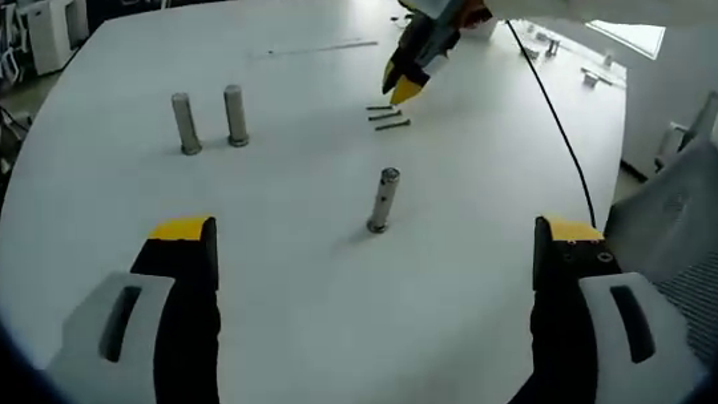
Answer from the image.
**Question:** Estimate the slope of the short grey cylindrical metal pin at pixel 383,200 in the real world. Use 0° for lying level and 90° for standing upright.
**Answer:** 89 degrees

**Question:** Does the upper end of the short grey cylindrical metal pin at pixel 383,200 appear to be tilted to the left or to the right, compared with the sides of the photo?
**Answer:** to the right

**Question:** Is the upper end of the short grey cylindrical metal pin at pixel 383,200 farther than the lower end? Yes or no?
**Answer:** no

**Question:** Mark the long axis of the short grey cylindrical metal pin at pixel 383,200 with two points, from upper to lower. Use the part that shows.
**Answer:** 392,167 and 374,233

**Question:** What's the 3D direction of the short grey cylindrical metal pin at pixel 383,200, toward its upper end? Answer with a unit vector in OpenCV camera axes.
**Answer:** [0.12, -0.65, -0.75]

